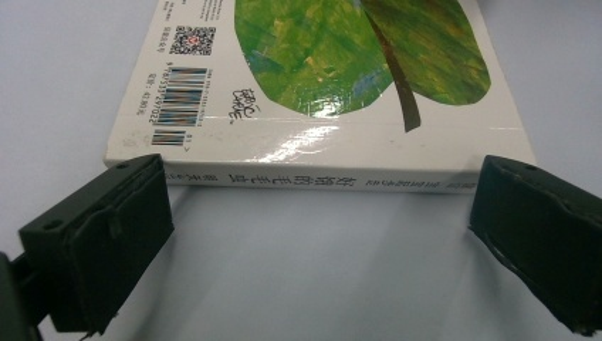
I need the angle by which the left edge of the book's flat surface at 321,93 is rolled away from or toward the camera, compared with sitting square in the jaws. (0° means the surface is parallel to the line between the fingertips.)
Toward by 1°
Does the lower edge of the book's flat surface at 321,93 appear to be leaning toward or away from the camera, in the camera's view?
Toward
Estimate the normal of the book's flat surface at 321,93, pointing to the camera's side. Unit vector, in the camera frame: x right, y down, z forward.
(0.02, -0.41, -0.91)
